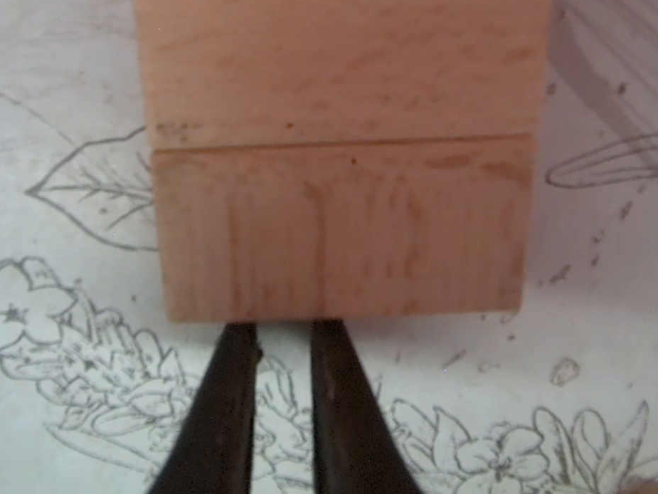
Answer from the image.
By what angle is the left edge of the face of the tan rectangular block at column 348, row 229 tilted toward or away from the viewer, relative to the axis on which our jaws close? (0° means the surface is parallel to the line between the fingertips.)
toward the viewer by 1 degree
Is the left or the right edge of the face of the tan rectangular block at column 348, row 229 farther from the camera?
the right edge
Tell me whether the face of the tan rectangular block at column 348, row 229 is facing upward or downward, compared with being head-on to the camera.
downward
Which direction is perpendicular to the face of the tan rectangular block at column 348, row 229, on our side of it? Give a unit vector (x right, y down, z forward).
[0.08, 0.56, -0.82]
